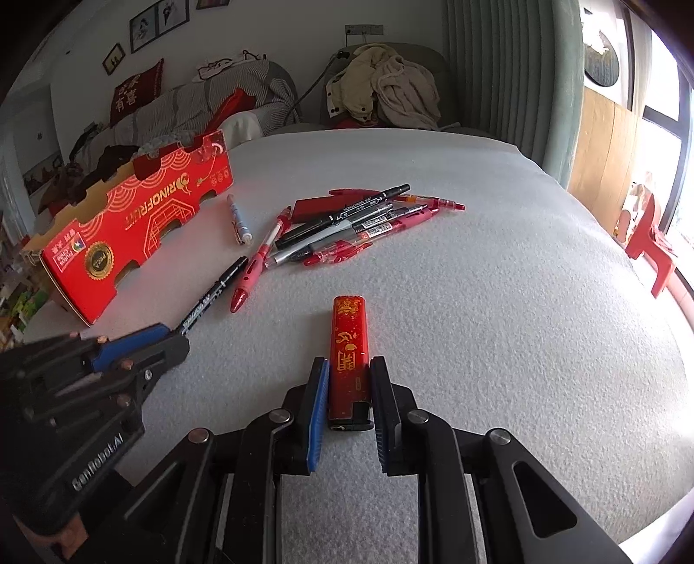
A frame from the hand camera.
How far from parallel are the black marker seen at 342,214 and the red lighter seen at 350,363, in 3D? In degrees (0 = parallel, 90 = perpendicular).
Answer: 57 degrees
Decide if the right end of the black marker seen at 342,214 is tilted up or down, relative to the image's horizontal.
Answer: up
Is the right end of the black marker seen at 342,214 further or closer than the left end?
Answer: further
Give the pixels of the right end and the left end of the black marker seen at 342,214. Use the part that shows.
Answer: 409,185 and 275,246
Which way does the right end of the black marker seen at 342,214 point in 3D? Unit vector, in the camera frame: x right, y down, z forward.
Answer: [0.83, -0.47, 0.30]
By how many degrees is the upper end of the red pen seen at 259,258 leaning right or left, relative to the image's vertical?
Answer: 30 degrees right
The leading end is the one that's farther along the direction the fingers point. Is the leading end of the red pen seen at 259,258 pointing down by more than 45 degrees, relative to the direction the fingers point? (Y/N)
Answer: N
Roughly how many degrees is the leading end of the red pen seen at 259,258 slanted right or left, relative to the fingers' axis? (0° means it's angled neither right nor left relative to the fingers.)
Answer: 7 degrees right
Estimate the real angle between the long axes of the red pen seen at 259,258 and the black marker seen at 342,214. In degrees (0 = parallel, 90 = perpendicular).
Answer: 52 degrees
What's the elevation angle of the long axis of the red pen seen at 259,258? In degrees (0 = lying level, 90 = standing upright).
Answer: 1 degree
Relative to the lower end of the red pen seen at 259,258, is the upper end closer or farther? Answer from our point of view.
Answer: farther
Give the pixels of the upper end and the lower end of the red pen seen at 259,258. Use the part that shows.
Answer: 291,207 and 231,312
